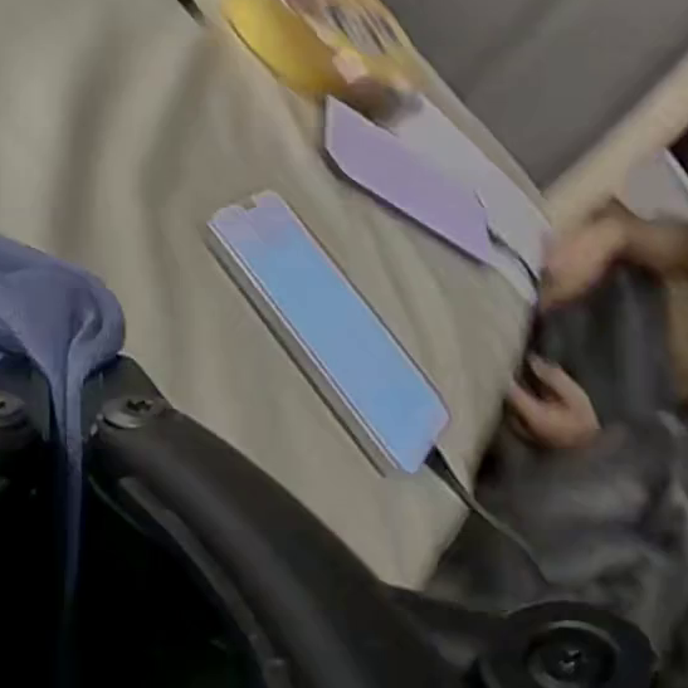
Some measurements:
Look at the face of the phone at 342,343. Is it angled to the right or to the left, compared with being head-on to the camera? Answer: To the right.
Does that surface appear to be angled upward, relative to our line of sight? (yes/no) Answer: Yes.
